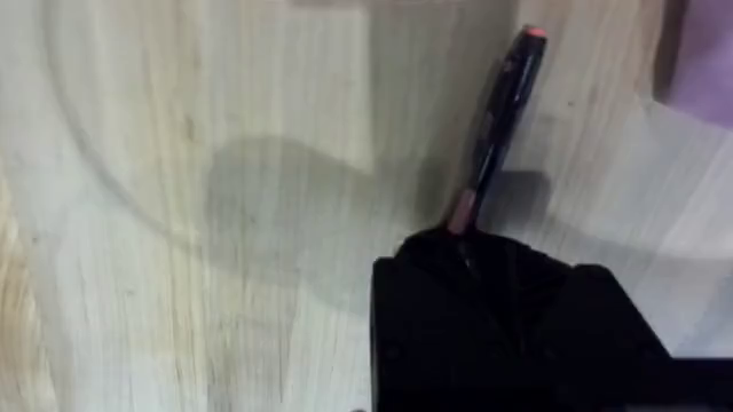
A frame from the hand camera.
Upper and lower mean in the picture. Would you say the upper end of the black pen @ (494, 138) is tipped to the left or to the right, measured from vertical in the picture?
To the right
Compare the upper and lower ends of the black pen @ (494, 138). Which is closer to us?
The upper end
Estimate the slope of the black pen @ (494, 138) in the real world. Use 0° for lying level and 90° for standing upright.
2°
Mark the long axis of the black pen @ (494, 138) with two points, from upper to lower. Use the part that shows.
(536, 27) and (457, 235)
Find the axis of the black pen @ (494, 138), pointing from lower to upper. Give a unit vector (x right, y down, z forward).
(0.24, -0.89, -0.40)
